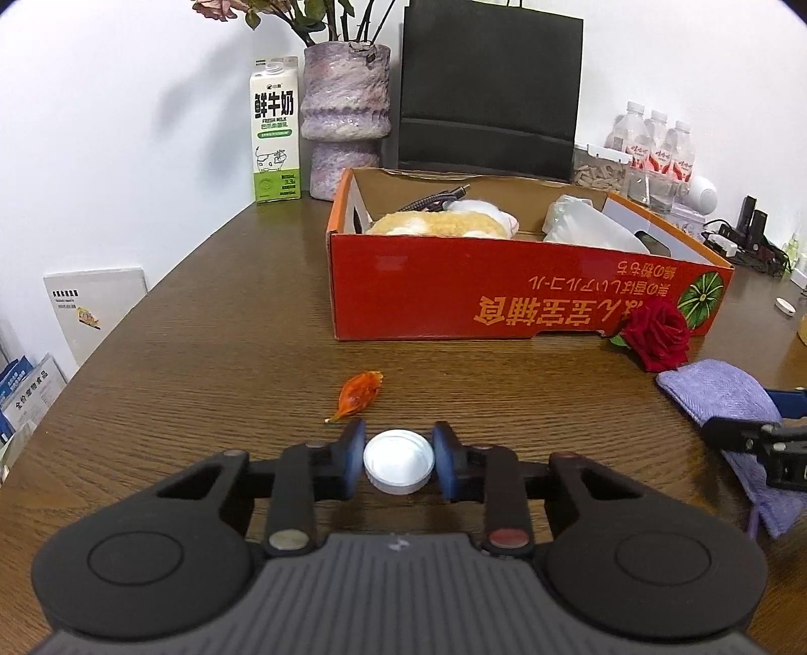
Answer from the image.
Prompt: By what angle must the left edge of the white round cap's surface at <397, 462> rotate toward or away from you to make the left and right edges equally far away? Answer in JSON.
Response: {"turn": "toward", "degrees": 2}

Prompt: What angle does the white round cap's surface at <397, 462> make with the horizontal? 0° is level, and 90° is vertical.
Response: 16°

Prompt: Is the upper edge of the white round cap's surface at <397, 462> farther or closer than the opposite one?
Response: Farther

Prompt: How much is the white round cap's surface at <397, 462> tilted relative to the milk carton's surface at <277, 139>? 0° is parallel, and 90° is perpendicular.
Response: 74°

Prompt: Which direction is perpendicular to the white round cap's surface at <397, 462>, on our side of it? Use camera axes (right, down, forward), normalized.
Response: [-0.02, -0.65, -0.76]

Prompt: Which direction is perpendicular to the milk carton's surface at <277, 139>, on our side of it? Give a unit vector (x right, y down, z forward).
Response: [0.24, 0.52, -0.82]

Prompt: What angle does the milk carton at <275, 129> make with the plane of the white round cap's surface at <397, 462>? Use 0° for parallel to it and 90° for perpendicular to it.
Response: 72°

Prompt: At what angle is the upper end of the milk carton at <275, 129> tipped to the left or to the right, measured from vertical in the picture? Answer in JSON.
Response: {"direction": "left", "degrees": 3}

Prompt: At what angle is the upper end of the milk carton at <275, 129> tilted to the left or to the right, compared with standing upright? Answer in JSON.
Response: {"direction": "left", "degrees": 1}

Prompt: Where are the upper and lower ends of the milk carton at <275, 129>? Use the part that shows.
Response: <273, 58> and <280, 201>

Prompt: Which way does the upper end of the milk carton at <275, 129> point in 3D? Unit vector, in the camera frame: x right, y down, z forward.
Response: [0.01, -0.85, -0.53]

